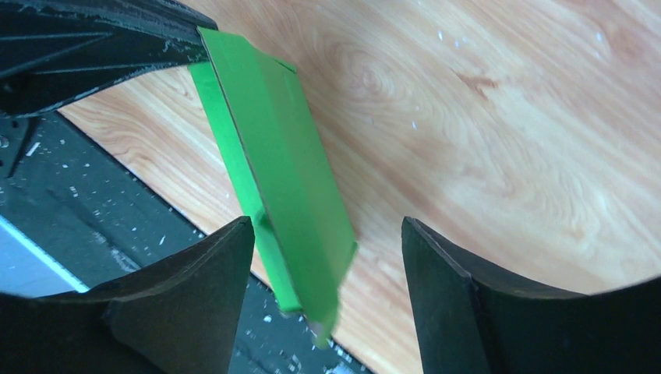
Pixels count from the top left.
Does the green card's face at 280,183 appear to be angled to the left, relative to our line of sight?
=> no
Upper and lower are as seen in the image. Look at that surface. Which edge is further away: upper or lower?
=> upper
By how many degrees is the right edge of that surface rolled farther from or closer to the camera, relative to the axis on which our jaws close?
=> farther by 53 degrees
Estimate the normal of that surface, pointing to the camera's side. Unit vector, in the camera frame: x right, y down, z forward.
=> x=0.80, y=-0.20, z=-0.57
